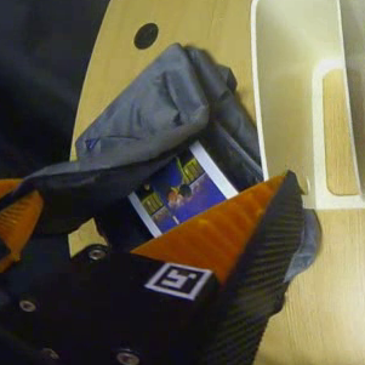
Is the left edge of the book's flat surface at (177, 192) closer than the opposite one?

No

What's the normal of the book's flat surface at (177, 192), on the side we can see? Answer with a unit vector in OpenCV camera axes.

x=-0.54, y=-0.01, z=-0.84

